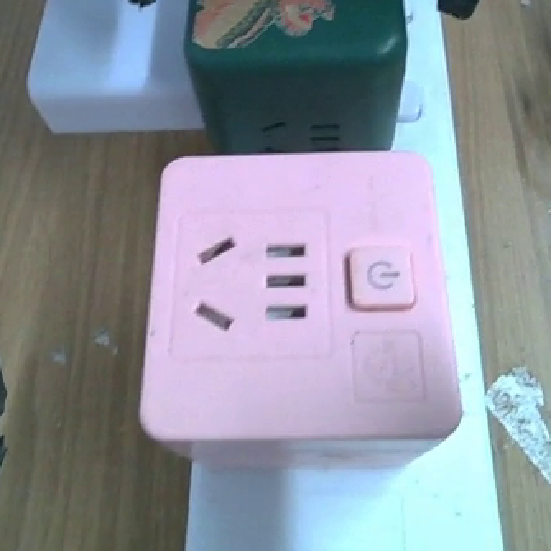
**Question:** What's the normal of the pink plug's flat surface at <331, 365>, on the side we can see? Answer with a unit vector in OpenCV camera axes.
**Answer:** (-0.05, -0.33, -0.94)

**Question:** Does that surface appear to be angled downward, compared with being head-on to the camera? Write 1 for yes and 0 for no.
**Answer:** 0

